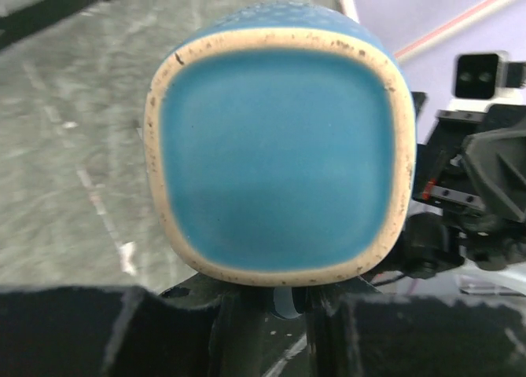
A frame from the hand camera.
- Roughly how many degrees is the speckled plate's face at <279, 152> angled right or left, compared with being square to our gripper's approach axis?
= 2 degrees left.
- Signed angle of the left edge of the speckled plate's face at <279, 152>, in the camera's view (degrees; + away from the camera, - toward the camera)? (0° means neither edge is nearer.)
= 5
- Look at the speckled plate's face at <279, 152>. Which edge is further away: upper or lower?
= The lower edge.
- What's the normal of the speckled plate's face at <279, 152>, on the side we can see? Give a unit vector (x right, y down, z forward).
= [-0.14, 0.30, -0.94]
